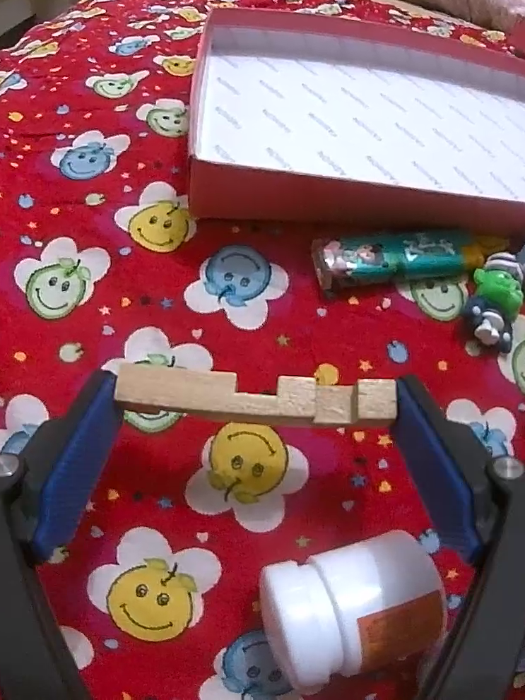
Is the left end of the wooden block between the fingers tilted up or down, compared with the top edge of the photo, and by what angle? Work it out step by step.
Ends: left <113, 381>; right <396, 410>
Result: 6° up
